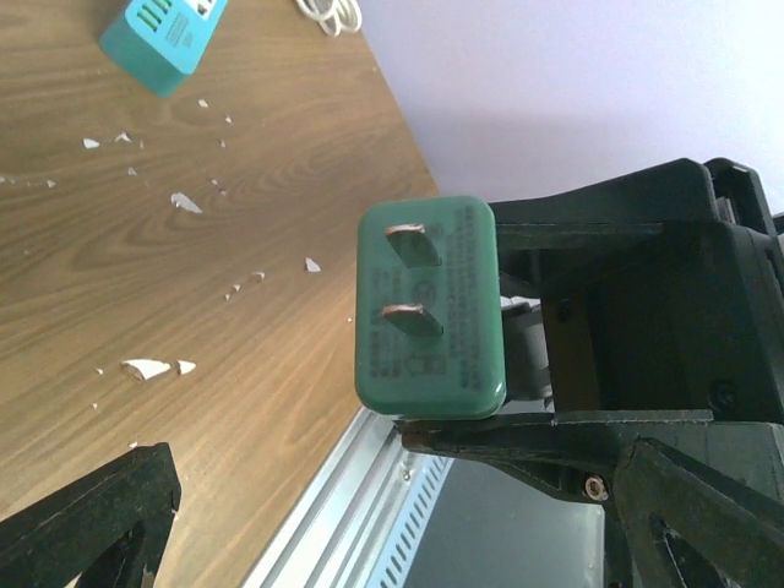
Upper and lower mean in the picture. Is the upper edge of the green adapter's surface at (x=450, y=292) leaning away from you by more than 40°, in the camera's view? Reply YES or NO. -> NO
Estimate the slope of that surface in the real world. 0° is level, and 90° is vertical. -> 61°
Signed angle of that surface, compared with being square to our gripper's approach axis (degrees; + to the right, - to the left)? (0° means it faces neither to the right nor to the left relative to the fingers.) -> -8
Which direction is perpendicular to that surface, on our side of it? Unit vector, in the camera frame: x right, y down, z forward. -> (-0.12, -0.27, -0.96)
